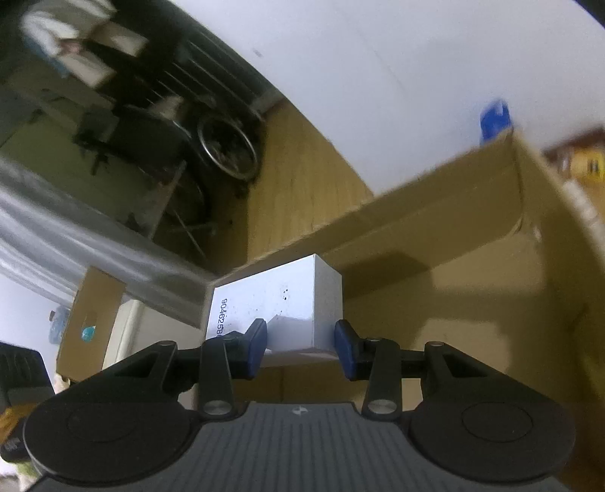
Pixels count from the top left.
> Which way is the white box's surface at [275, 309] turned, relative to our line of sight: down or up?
Up
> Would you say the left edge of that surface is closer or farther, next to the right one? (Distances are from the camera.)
Farther
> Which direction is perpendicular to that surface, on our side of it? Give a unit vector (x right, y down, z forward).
[-0.53, -0.48, -0.70]
